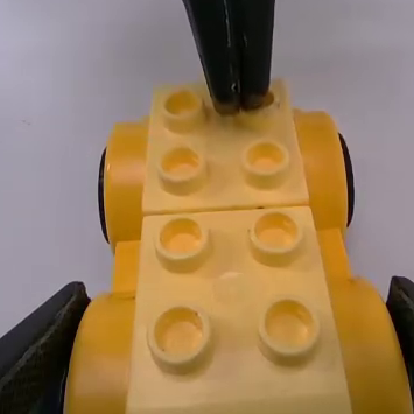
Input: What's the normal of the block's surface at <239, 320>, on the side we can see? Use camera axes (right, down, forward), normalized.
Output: x=-0.07, y=-0.56, z=-0.83
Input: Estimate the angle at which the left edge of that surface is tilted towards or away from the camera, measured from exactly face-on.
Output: 1° away
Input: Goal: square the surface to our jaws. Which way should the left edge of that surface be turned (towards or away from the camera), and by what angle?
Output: 0°
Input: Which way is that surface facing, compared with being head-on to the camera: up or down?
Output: up
